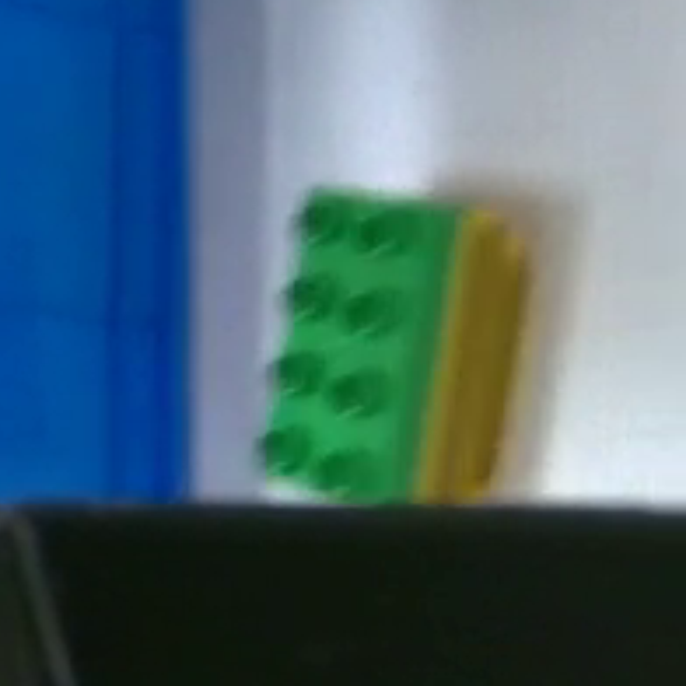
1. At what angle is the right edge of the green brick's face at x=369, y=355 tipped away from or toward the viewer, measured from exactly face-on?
Toward the viewer by 41 deg.
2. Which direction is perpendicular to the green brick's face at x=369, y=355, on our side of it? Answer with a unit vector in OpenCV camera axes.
(-0.66, -0.04, -0.75)
